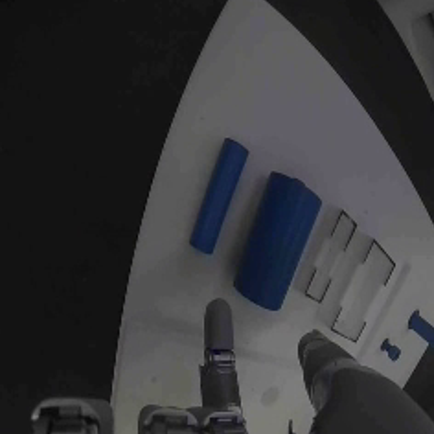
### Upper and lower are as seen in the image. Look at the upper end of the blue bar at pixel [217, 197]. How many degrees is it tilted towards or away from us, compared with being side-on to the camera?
Away by 3 deg

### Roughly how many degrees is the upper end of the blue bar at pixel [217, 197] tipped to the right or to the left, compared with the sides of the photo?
Right by 20 deg

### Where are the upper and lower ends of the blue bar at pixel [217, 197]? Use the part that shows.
[237, 143] and [199, 250]

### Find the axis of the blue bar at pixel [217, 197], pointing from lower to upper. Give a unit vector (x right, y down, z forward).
x=0.38, y=-0.92, z=0.00

